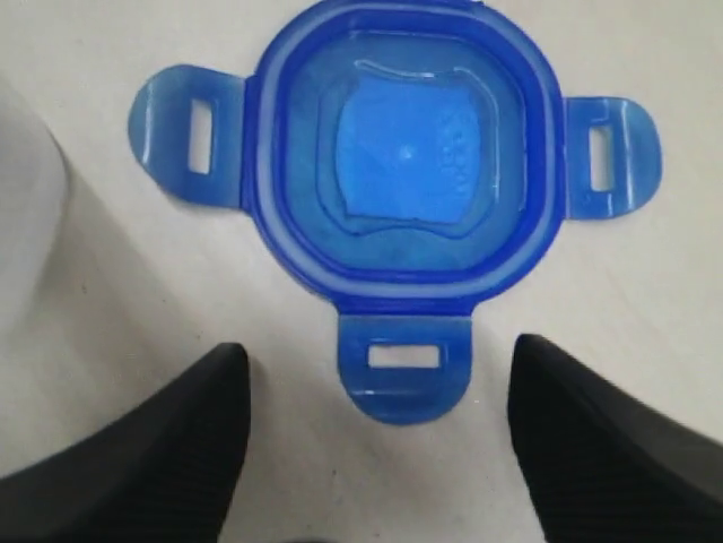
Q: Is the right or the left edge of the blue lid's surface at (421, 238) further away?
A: Right.
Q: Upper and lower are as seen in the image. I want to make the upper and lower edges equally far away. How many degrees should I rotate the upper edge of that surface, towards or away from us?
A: Turn it 9° towards us.
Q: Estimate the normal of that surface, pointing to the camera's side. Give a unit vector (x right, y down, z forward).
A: x=0.13, y=-0.09, z=-0.99
